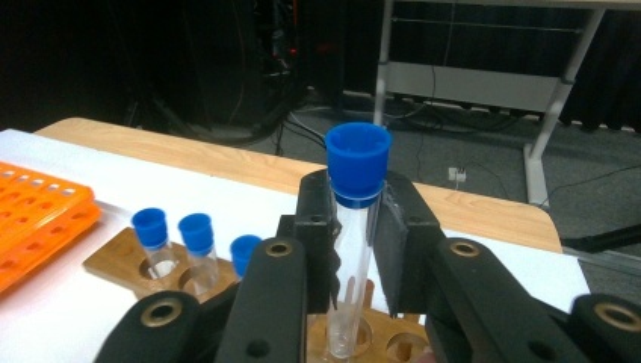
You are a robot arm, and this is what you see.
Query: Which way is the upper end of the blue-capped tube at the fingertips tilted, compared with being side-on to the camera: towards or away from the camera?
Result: Towards.
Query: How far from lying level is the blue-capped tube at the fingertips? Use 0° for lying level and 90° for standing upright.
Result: 89°.
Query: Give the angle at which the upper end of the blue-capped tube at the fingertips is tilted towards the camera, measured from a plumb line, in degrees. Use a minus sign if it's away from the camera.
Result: 1
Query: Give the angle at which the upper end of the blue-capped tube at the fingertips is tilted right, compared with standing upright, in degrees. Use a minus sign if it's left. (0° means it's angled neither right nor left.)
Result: 0
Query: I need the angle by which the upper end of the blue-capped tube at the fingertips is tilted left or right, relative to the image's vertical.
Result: 3° right.
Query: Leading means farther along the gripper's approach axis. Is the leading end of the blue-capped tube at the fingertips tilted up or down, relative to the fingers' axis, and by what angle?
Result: 71° down.
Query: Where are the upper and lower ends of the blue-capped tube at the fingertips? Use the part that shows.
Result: (359, 122) and (346, 358)
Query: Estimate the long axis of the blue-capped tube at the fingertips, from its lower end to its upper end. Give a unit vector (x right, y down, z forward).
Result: x=-0.02, y=-0.80, z=-0.61
